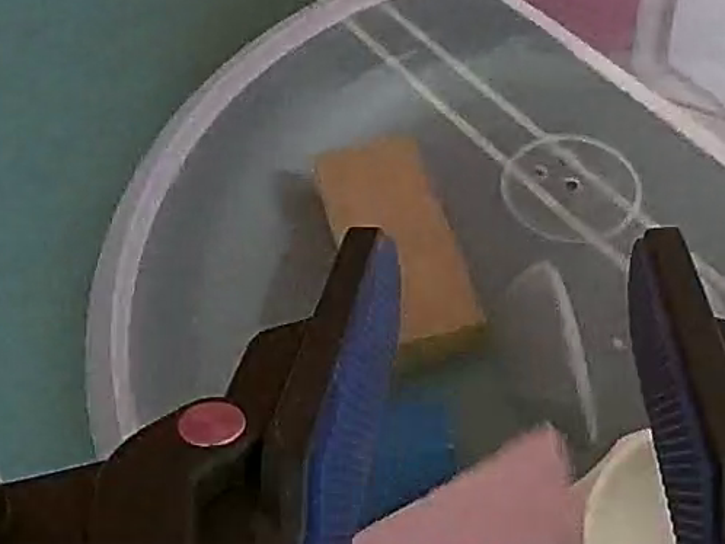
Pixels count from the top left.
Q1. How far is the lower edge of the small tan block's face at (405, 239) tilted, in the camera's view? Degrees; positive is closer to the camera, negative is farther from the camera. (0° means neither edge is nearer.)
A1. 34

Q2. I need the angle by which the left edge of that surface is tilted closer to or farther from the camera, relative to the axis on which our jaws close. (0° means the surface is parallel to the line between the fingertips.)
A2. 3 degrees closer

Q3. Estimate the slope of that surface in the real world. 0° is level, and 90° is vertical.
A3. 1 degree

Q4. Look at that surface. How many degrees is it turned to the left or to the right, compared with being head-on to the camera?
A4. 2 degrees left

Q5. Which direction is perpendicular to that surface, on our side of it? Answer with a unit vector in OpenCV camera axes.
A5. x=-0.07, y=-0.53, z=-0.85

